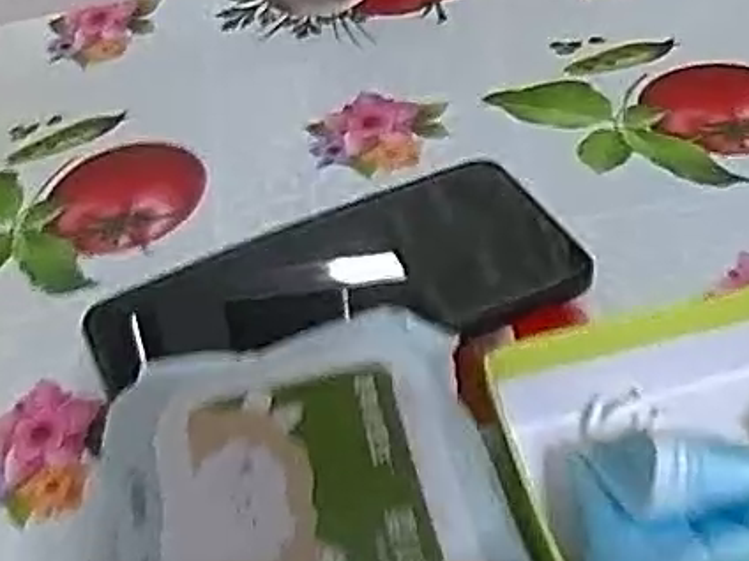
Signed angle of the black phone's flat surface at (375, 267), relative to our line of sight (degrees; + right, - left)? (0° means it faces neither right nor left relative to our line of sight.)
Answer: -6
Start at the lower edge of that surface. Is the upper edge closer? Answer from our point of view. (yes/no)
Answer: No.
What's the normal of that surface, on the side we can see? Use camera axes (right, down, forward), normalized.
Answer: [-0.07, -0.76, -0.65]
